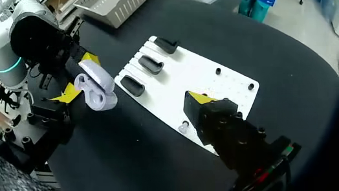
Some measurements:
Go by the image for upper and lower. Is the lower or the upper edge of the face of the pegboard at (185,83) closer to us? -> Lower
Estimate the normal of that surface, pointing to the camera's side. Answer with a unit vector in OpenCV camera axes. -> [-0.17, -0.28, -0.94]
